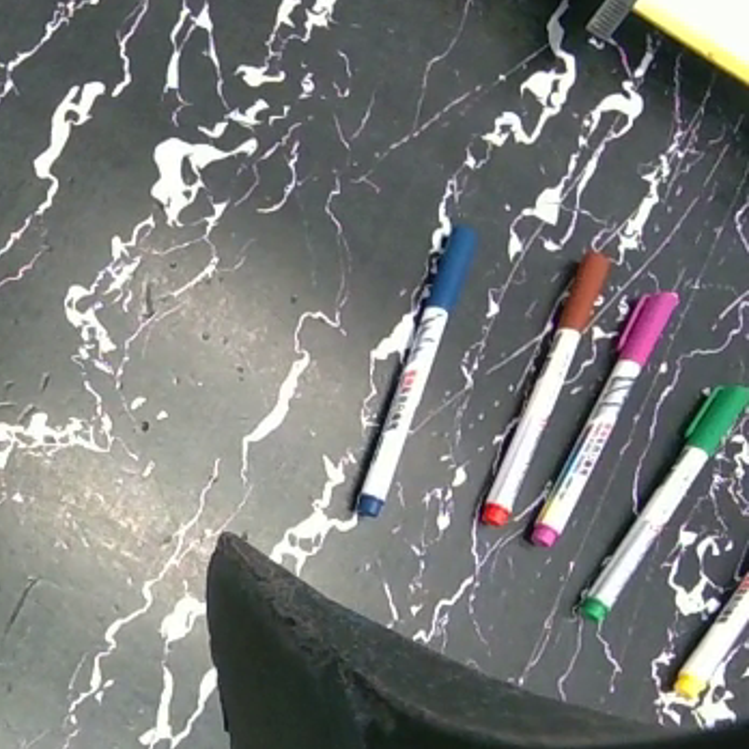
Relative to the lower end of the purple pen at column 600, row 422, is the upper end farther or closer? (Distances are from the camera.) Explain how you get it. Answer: Ends: upper column 661, row 290; lower column 542, row 546
Axis, lower to upper (right, down, forward): x=0.40, y=-0.81, z=0.43
Result: farther
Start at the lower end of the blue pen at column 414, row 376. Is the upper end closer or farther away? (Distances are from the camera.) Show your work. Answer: Ends: upper column 466, row 226; lower column 365, row 517
Axis, lower to upper (right, down, forward): x=0.29, y=-0.89, z=0.36
Result: farther away
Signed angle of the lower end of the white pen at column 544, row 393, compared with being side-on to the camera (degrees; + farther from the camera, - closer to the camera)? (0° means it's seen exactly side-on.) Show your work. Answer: Ends: lower column 489, row 525; upper column 602, row 252
Axis, upper to lower (right, down, forward): x=-0.36, y=0.85, z=-0.38
Result: -25
